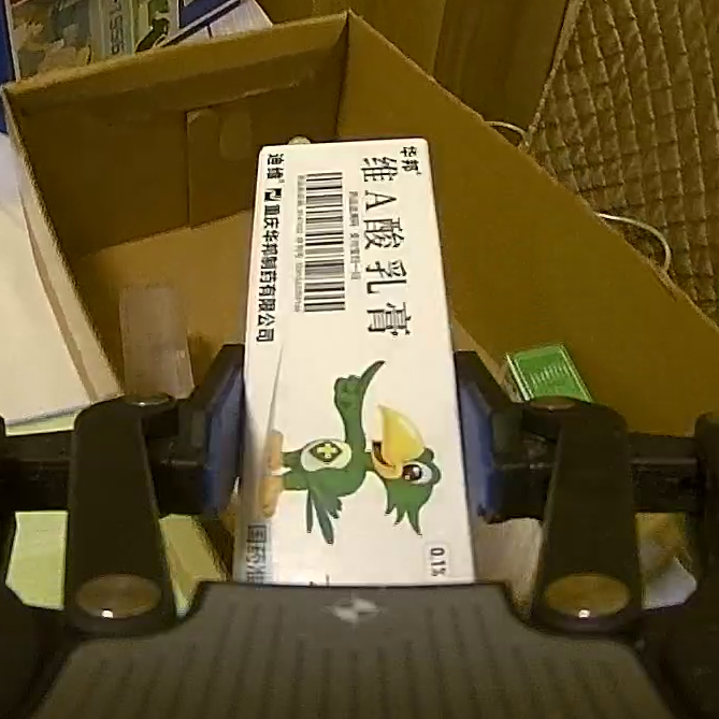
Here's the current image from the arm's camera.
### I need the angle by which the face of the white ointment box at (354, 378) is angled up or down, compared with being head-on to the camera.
up by 29 degrees

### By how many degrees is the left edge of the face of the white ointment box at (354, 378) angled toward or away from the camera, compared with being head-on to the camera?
away from the camera by 4 degrees

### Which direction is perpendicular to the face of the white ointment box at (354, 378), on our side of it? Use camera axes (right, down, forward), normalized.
x=-0.06, y=-0.51, z=-0.86

